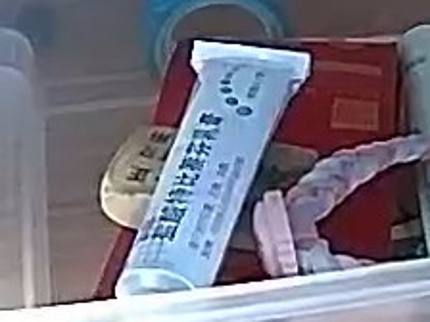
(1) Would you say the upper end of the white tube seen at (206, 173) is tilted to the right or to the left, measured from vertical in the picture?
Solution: right
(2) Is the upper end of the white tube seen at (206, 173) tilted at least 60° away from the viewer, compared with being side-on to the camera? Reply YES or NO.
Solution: NO
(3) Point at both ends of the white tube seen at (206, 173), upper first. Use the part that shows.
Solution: (257, 32) and (158, 315)
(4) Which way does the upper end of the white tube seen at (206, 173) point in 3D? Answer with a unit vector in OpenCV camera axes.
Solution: x=0.22, y=-0.63, z=0.74
